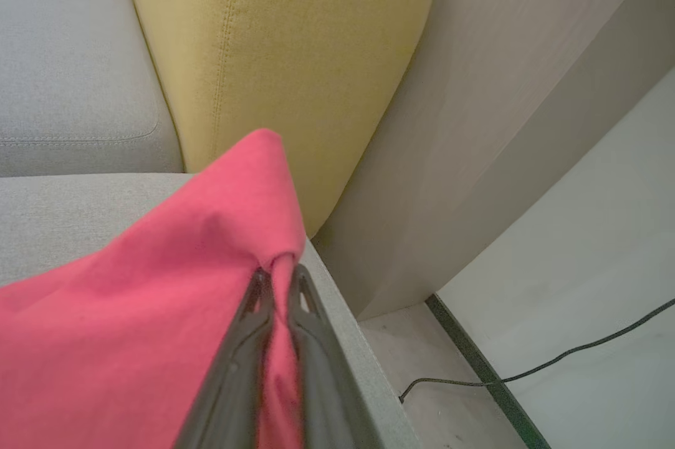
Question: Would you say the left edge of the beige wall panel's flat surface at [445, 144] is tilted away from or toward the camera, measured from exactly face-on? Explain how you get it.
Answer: Normal (right, down, forward): x=-0.71, y=0.23, z=-0.66
Result: away from the camera

